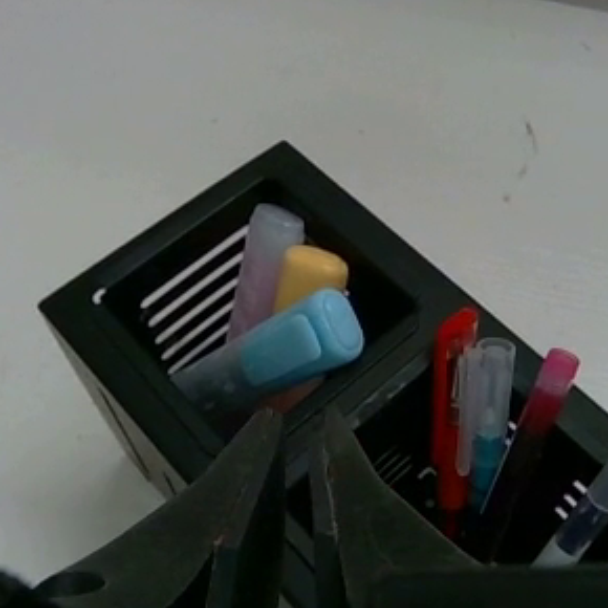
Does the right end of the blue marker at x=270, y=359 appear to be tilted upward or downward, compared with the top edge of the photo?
upward

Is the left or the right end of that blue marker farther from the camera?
the left end

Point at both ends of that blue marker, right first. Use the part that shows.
x=355, y=316 and x=184, y=402

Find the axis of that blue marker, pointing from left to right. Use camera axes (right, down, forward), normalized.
(0.58, -0.33, -0.74)

